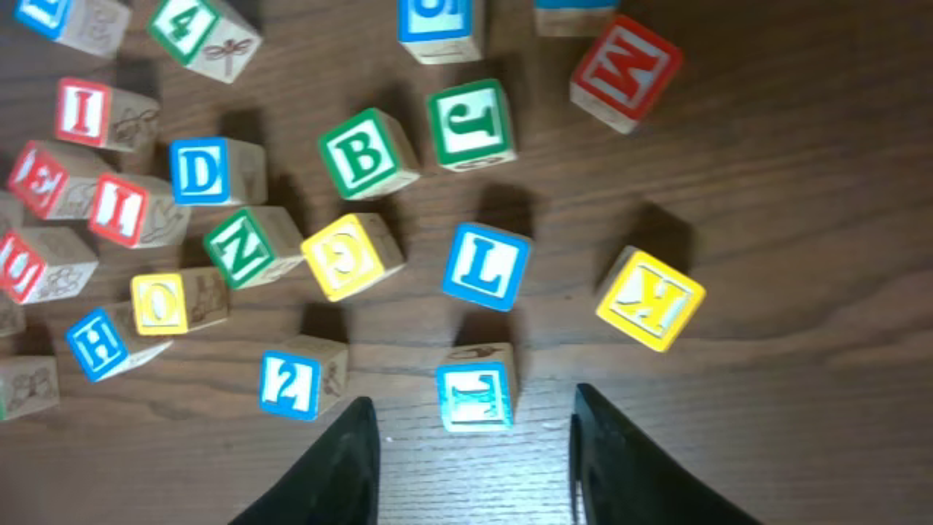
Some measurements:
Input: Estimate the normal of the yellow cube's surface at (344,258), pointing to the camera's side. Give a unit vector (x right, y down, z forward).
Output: [-0.19, 0.10, -0.98]
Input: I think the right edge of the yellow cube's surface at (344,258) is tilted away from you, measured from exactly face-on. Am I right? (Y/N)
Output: N
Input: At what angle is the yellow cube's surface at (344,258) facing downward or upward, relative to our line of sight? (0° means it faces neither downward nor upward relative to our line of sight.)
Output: Downward by 6 degrees.
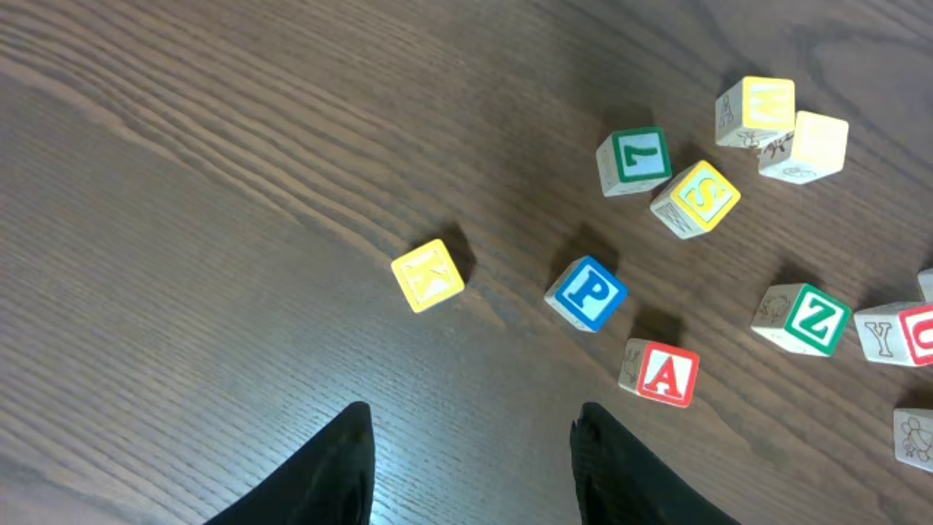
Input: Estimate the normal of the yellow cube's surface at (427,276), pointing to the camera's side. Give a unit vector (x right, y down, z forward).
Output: [0.04, -0.11, -0.99]
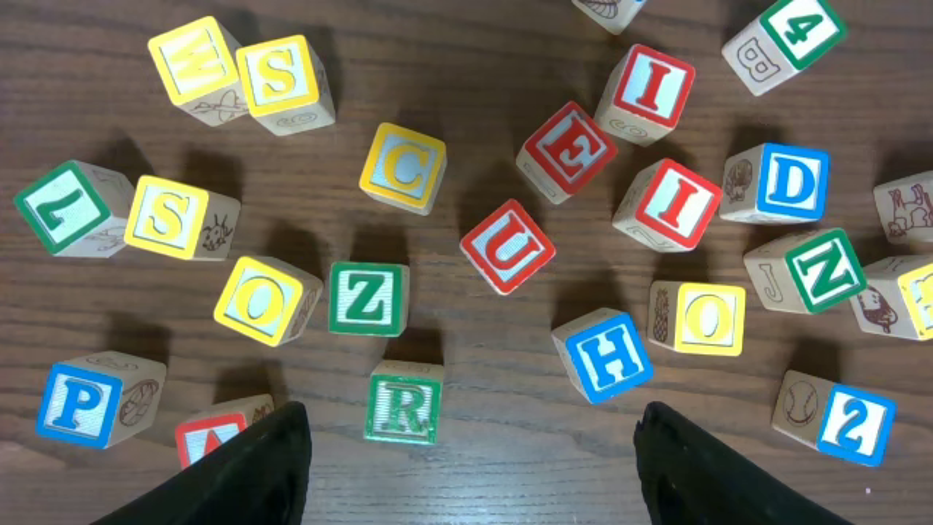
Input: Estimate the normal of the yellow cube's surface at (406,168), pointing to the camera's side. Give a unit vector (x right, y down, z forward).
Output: [0.03, 0.00, -1.00]
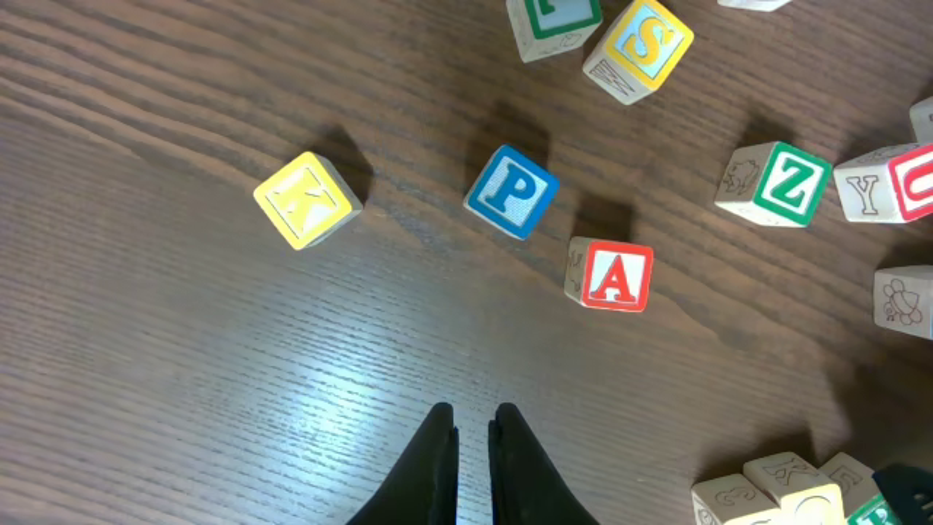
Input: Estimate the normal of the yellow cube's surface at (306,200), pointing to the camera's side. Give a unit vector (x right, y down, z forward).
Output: [0.08, 0.10, -0.99]
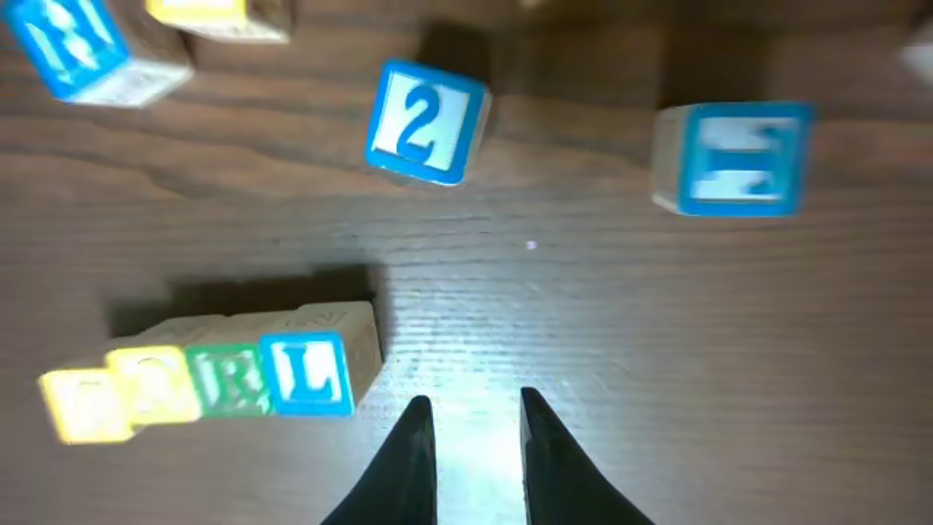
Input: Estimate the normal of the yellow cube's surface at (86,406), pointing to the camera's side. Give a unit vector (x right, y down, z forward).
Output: [-0.13, 0.24, -0.96]
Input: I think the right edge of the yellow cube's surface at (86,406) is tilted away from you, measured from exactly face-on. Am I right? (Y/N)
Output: N
